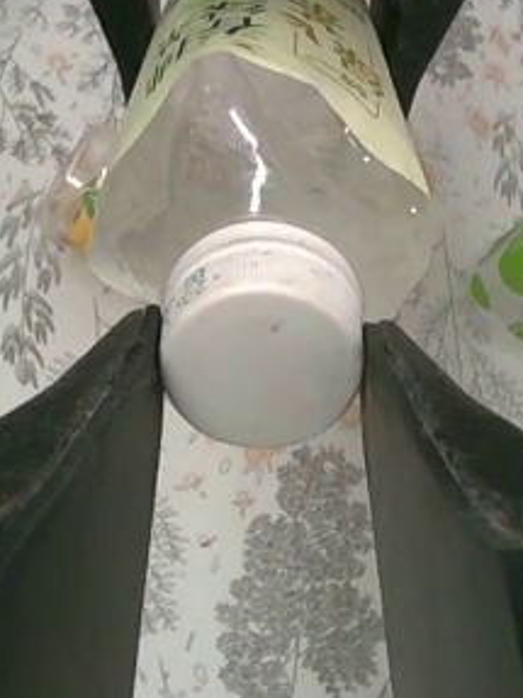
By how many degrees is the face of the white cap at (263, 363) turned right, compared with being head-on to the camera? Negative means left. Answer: 1
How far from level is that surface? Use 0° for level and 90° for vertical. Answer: 50°
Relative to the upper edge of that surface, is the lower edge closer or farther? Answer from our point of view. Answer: farther
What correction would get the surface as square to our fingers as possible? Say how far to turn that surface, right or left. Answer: turn it 2° left
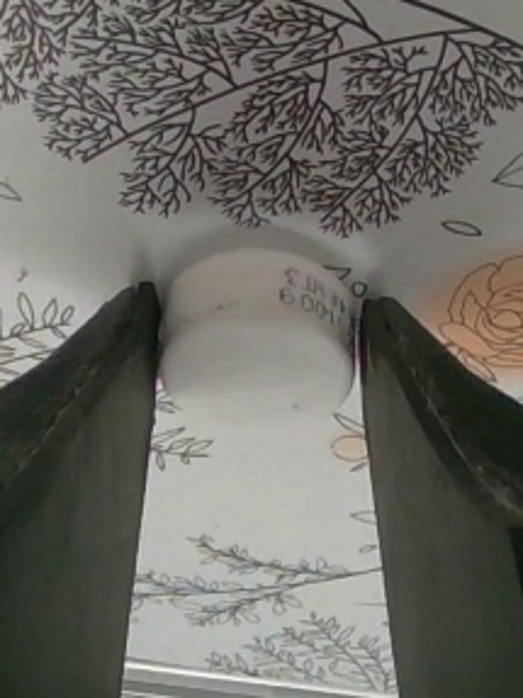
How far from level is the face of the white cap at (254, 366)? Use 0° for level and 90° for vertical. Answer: 2°
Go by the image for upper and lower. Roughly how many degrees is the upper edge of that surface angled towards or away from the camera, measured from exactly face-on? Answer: 49° towards
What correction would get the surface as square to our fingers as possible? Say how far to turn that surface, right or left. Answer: turn it 2° right
